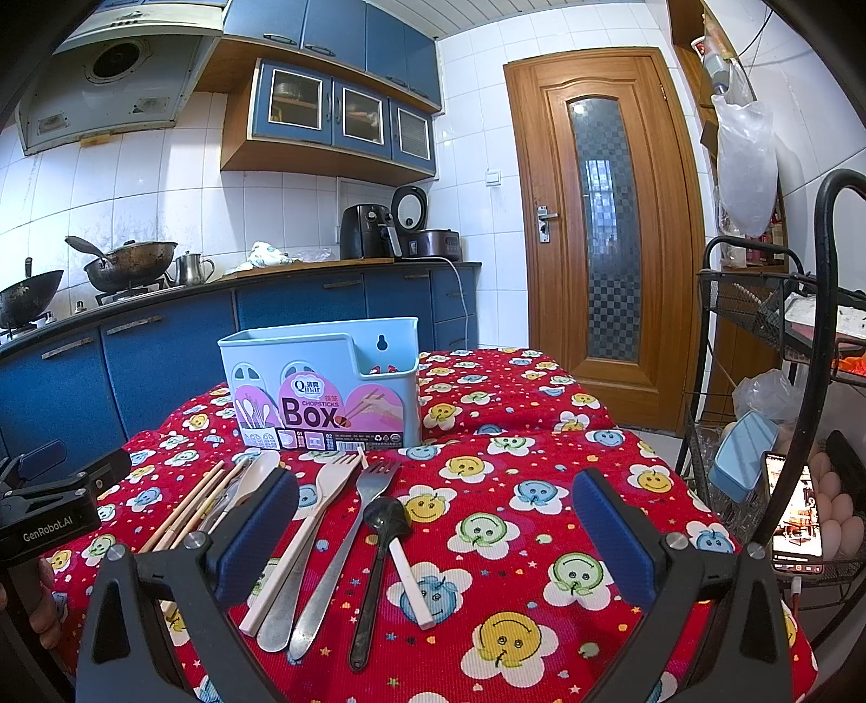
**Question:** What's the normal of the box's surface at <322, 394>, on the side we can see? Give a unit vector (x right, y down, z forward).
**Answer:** x=0.00, y=0.26, z=-0.97

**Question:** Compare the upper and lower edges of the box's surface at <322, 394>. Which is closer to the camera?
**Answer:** The upper edge

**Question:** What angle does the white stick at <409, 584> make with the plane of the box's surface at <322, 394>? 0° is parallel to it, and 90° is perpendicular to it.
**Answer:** 70 degrees

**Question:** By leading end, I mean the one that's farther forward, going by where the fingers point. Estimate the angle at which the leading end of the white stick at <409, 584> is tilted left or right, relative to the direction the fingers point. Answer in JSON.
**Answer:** {"direction": "left", "degrees": 19}

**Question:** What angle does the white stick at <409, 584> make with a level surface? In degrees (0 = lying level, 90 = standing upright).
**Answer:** 1 degree

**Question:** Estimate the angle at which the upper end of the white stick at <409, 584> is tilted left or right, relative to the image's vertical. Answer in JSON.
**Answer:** {"direction": "left", "degrees": 22}

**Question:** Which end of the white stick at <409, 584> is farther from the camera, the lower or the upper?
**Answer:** The upper end

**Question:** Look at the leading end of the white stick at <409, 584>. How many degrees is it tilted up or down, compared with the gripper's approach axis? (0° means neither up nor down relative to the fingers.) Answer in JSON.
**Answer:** {"direction": "none", "degrees": 0}

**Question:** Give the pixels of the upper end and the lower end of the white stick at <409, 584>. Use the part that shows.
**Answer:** <392, 539> and <428, 629>

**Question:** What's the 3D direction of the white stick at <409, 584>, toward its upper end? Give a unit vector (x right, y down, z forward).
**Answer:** x=-0.33, y=-0.17, z=0.93

